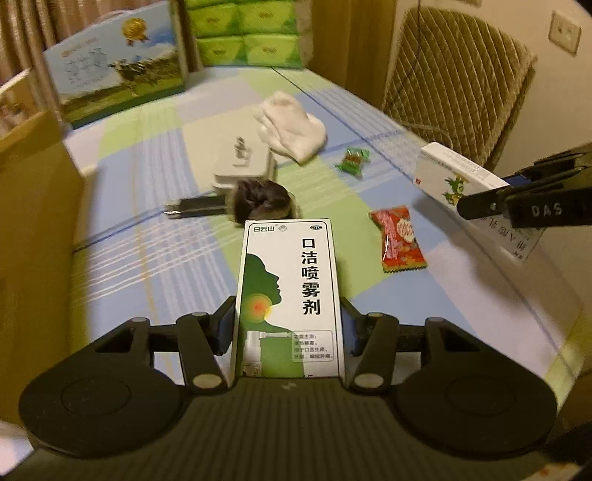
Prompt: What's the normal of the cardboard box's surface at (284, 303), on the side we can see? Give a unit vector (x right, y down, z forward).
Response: [-0.03, -0.61, -0.80]

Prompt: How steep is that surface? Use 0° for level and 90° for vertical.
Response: 2 degrees

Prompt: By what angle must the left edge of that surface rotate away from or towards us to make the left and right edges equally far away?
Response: turn it 4 degrees towards us

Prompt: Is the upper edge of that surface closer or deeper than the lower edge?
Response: deeper

